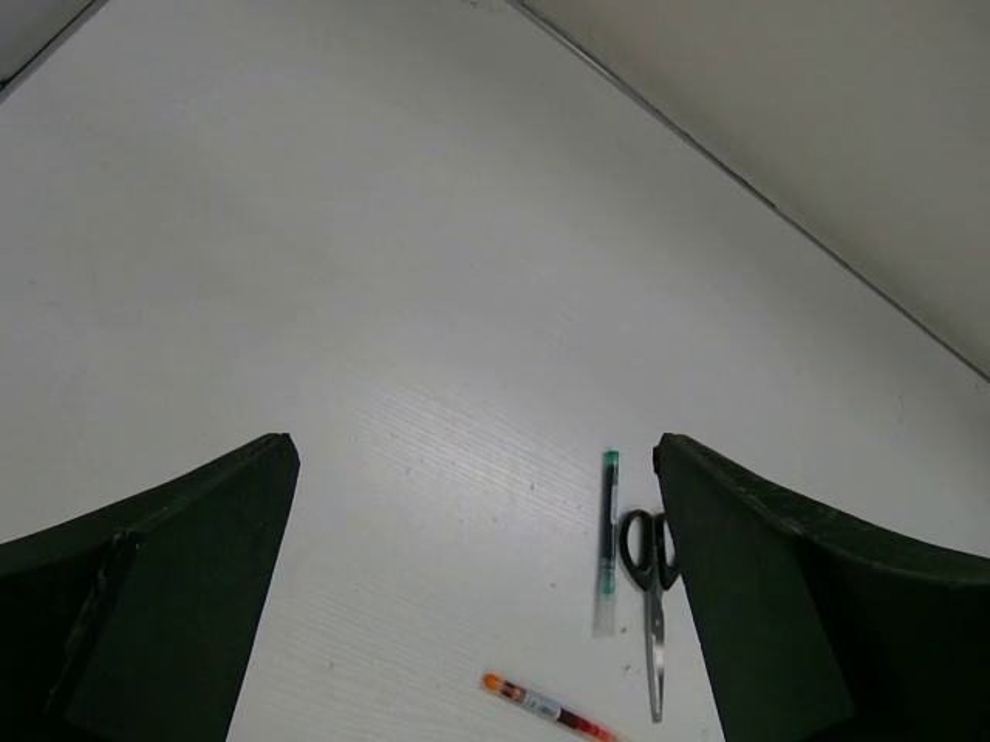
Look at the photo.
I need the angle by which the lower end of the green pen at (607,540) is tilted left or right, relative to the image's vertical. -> Left by 3 degrees.
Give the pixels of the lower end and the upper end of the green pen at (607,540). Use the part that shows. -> (603,637) and (611,450)
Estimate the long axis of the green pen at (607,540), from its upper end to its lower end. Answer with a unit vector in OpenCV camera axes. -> (-0.10, 0.94, -0.32)
